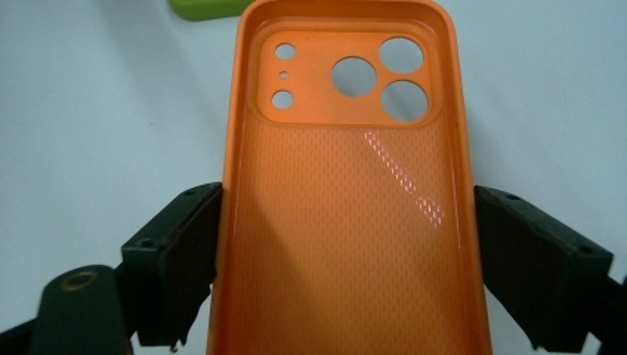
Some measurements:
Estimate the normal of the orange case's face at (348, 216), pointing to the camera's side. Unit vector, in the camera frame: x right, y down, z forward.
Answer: [-0.01, -0.30, -0.96]
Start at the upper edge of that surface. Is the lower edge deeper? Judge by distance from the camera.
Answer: no
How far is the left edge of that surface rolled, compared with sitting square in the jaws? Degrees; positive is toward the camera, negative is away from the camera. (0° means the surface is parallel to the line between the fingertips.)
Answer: -1
